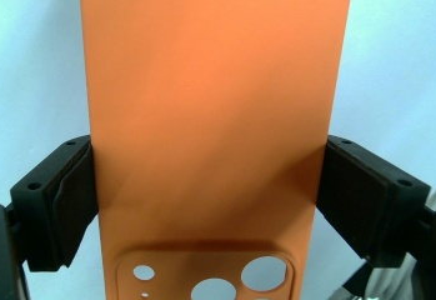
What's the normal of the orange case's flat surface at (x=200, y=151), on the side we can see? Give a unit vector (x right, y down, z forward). x=0.11, y=0.26, z=-0.96
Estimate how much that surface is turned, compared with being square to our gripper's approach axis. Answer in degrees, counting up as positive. 3
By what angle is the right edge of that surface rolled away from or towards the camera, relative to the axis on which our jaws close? Away by 1 deg.
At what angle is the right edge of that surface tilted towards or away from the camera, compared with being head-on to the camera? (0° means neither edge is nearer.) Away by 3 deg.
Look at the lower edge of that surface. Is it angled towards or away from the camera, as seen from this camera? Away.
